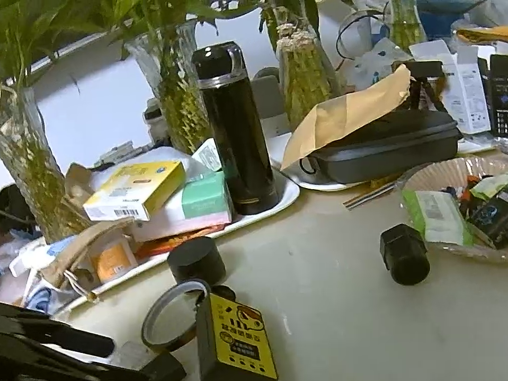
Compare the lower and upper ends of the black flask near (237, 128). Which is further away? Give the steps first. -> Ends: lower (258, 213); upper (215, 44)
Axis, upper to lower (right, down, forward): x=0.22, y=0.89, z=0.39
Result: lower
